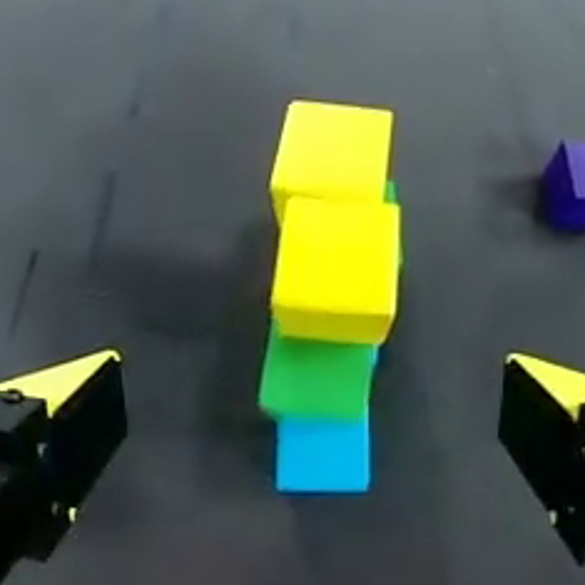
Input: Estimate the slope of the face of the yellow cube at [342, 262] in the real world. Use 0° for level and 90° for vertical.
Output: 1 degree
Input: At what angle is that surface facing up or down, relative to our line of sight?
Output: up by 22 degrees
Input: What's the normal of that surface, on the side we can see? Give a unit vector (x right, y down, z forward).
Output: [-0.06, -0.33, -0.94]
